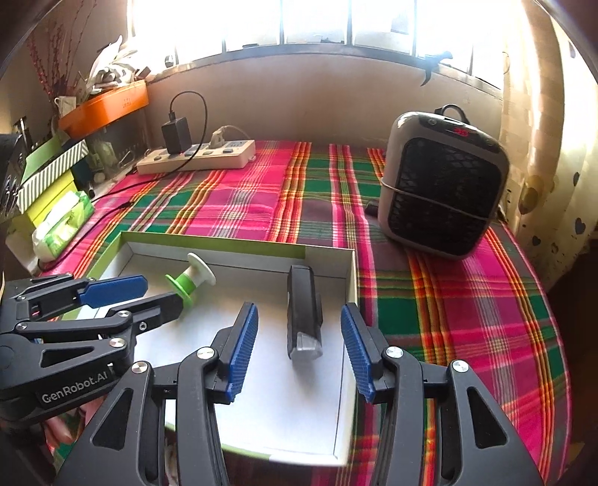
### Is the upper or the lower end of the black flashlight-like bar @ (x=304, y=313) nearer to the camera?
the lower end

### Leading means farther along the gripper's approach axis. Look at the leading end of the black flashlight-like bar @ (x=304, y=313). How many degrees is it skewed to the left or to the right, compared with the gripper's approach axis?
to the left by 1 degree

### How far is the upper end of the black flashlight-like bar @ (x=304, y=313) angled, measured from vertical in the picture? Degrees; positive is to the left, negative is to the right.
2

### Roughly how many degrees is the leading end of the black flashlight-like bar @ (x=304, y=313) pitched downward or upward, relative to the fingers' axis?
upward by 32 degrees

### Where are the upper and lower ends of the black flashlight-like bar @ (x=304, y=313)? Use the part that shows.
(x=302, y=265) and (x=305, y=362)

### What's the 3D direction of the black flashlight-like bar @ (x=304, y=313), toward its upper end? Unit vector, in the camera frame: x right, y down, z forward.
x=-0.01, y=-0.70, z=0.71

